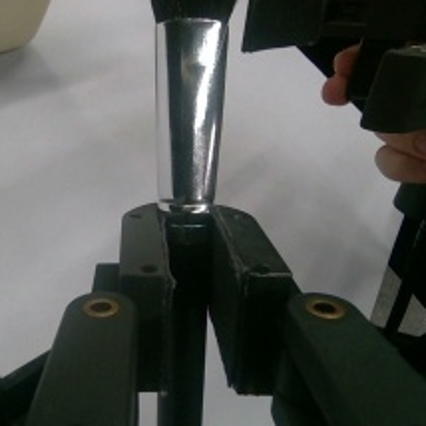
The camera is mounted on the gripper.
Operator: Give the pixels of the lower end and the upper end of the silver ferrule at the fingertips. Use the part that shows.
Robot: column 189, row 212 and column 192, row 18
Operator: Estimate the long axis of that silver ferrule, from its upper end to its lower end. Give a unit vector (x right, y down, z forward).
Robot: [-0.03, 0.97, 0.25]
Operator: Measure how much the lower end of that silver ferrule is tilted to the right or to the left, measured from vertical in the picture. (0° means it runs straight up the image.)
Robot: 1 deg left.
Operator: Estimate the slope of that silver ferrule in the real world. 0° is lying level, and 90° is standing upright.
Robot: 42 deg.
